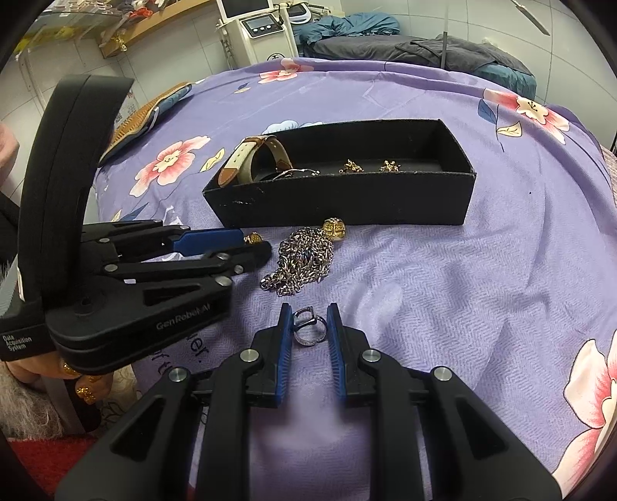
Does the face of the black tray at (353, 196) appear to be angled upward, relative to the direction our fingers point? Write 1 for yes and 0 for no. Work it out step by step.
Normal (right, down, forward): x=-0.22, y=0.76, z=-0.61
Fingers: x=0.00, y=-0.26, z=0.97
Result: 0
